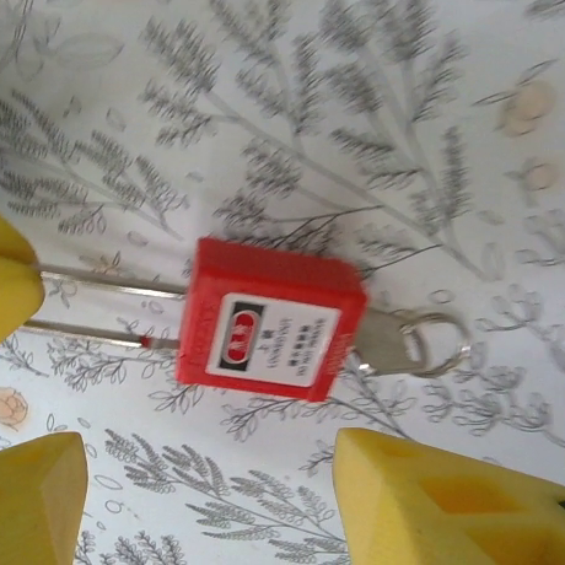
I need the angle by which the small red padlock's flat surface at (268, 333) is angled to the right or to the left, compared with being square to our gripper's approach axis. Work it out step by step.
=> Normal (right, down, forward): x=0.13, y=0.44, z=-0.89
Fingers: x=-0.15, y=-0.45, z=0.88
Result: 1° left.
